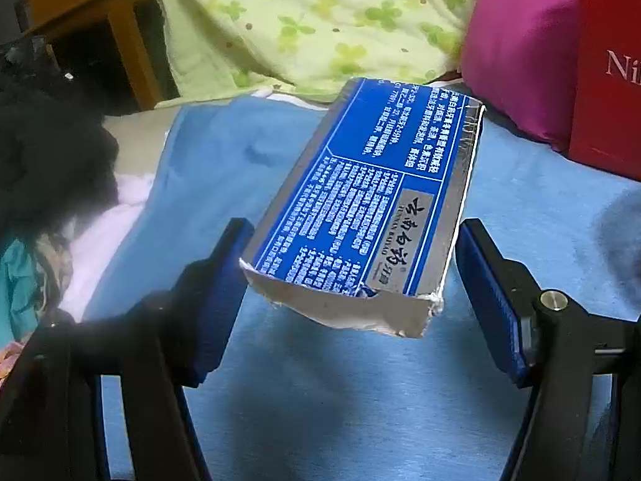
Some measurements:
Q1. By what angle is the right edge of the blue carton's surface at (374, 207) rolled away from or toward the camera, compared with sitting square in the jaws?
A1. 5° toward

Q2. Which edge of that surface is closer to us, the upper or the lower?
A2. Lower

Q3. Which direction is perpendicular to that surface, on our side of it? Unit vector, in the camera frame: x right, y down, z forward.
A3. x=-0.13, y=-0.51, z=-0.85

